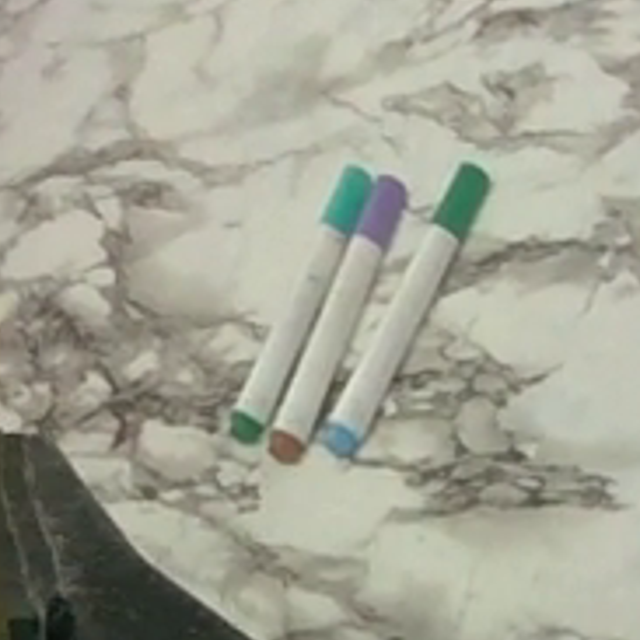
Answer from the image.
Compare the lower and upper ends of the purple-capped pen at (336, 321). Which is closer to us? the lower end
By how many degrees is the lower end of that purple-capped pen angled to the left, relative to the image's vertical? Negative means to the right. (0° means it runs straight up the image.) 23
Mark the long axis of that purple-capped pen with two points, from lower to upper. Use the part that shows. (277, 461) and (396, 179)
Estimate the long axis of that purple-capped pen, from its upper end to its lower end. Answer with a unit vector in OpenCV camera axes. x=-0.33, y=0.79, z=-0.52
